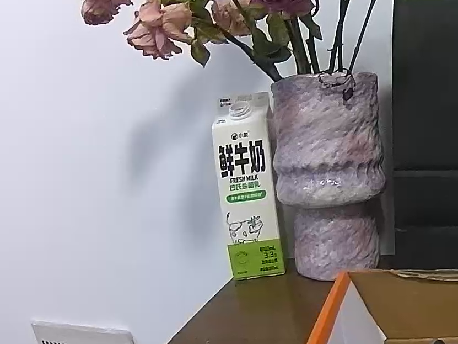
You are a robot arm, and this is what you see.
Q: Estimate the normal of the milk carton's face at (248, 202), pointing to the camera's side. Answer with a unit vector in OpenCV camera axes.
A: [-0.24, 0.11, -0.96]
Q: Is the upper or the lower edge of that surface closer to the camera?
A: the upper edge
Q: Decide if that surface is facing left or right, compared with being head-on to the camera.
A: left
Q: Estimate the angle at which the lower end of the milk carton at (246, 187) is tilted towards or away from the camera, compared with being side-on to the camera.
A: away from the camera by 6°
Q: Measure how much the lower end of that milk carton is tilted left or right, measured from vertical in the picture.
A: right by 8°
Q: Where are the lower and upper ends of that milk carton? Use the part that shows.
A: (262, 279) and (237, 95)
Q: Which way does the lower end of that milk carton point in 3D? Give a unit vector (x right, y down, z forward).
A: [0.16, 0.99, 0.06]
